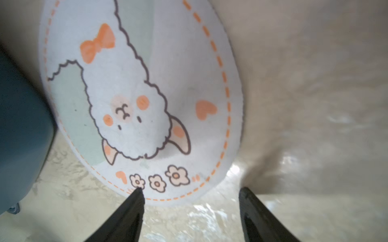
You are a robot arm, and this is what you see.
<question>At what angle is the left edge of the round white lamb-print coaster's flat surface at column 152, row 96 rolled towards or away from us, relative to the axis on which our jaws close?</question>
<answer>17° away from us.</answer>
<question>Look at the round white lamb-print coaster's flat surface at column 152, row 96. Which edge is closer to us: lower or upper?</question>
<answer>The upper edge.</answer>
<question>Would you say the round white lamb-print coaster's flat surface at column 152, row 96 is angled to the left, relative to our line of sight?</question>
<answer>Yes.</answer>
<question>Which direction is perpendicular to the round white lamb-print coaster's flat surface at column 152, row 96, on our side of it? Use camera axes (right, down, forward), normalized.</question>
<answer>x=-0.28, y=0.36, z=-0.89</answer>
